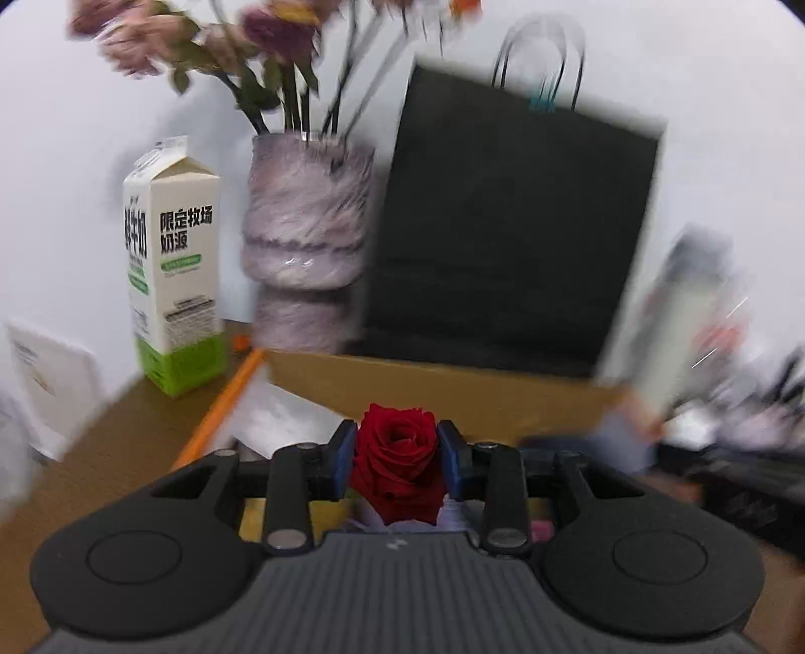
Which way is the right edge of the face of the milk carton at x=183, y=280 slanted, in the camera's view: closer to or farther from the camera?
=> farther
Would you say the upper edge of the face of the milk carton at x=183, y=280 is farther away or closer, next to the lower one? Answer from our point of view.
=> closer
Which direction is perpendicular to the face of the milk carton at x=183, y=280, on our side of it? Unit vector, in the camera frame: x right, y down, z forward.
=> [0.85, 0.32, -0.41]
